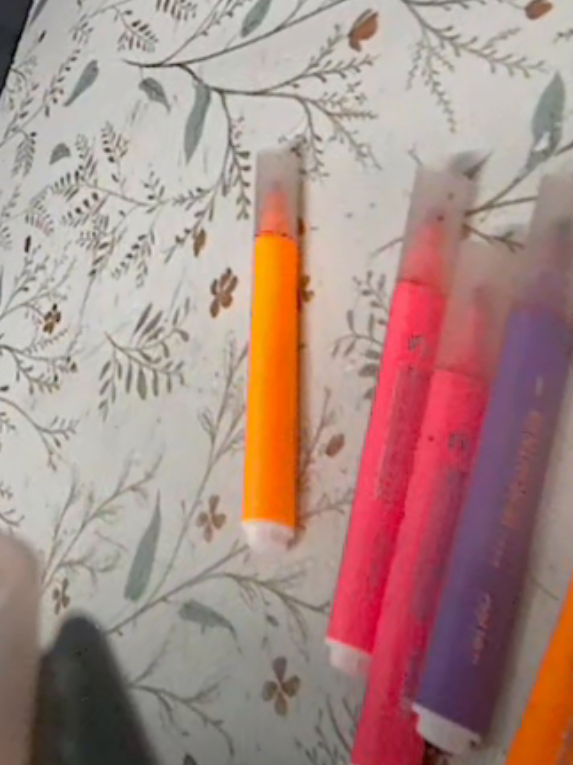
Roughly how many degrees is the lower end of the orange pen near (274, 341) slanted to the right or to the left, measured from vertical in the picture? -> to the left by 1°
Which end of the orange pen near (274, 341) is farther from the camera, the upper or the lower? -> the upper end
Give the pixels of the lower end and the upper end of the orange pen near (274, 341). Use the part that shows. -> (269, 549) and (279, 147)
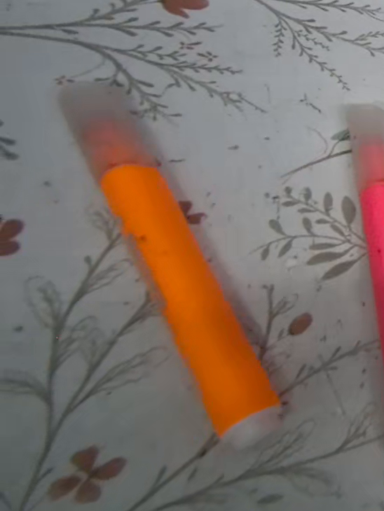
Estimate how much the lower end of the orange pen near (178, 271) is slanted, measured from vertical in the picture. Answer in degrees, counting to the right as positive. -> 25
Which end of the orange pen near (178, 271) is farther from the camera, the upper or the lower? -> the upper end
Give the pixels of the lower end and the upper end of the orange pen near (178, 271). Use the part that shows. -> (256, 440) and (90, 82)
